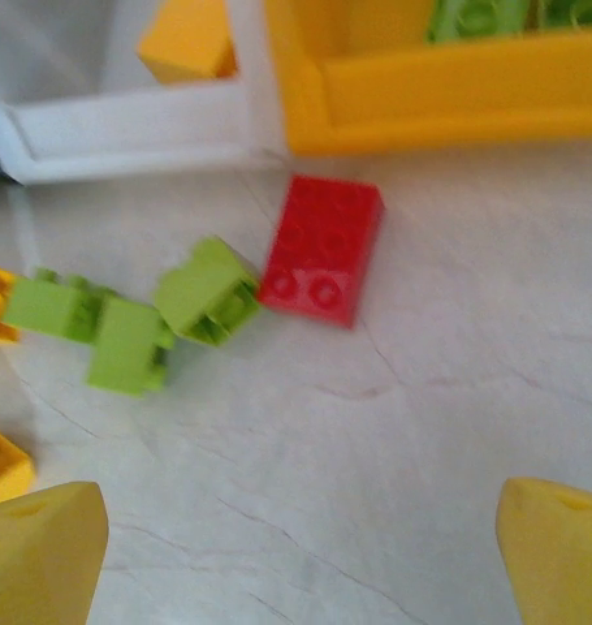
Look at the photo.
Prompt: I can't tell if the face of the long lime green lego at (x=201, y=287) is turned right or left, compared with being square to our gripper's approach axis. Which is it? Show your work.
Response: Normal (right, down, forward): x=-0.29, y=-0.22, z=-0.93
Fingers: x=0.00, y=-0.44, z=0.90
Result: left

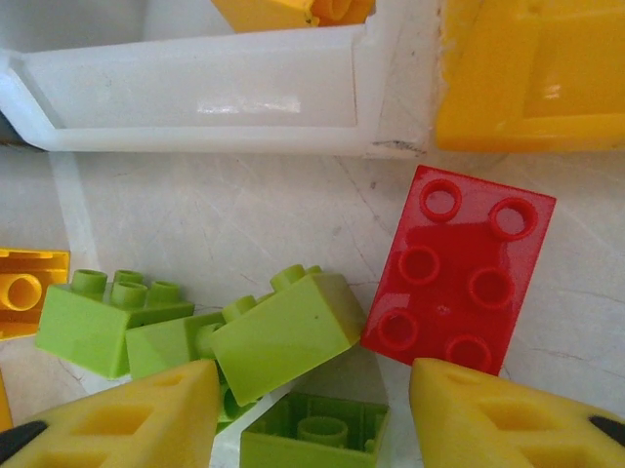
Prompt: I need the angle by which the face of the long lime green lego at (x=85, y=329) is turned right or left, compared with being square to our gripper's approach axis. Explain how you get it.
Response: Normal (right, down, forward): x=-0.28, y=-0.10, z=-0.95
Fingers: x=-0.01, y=-0.44, z=0.90
Result: 19 deg left

